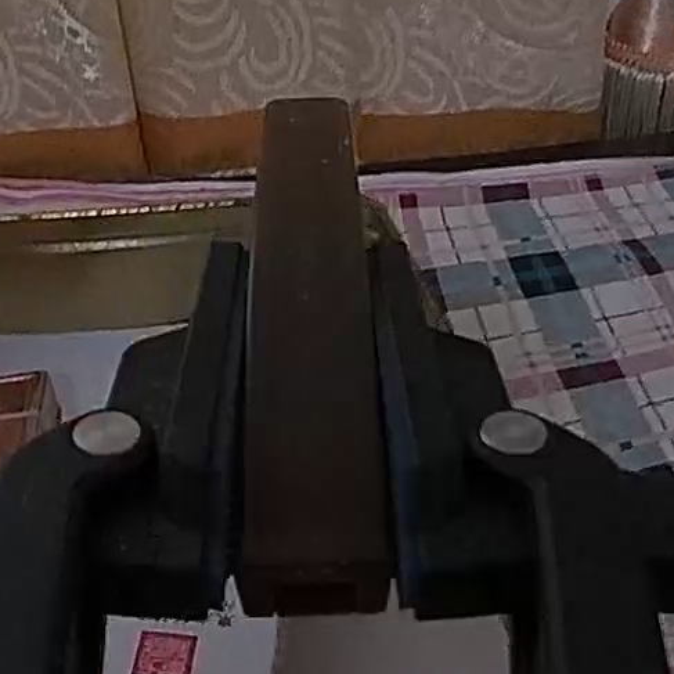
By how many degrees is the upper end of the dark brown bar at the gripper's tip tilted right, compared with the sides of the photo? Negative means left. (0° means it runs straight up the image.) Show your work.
Ends: upper column 310, row 100; lower column 313, row 614
Result: 0

